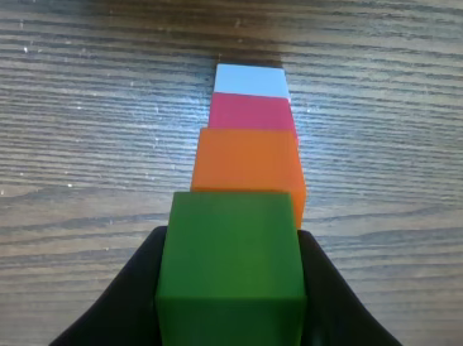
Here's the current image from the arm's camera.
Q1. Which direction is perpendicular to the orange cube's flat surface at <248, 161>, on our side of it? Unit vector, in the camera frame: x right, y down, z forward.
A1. [0.02, -0.77, -0.64]

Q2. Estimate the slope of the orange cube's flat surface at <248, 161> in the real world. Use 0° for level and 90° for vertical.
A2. 86 deg.

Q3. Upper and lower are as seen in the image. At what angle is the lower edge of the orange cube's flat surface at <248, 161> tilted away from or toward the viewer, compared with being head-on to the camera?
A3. 52 deg toward the viewer.

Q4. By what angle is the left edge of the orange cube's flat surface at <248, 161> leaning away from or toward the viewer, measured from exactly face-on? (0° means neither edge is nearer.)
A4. 4 deg toward the viewer.

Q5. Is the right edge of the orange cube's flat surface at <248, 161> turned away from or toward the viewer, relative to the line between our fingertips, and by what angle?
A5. 0 deg.

